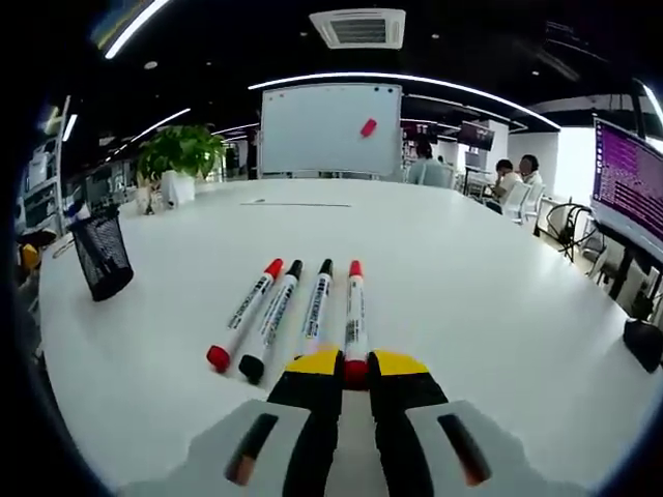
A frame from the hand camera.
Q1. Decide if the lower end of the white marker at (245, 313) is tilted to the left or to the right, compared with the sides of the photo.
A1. to the left

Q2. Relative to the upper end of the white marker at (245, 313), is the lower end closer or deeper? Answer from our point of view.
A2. closer

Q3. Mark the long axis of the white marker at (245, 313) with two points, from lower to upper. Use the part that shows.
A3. (215, 368) and (280, 258)

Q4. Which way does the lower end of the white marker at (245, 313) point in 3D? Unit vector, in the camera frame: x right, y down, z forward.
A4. [-0.11, 0.42, -0.90]

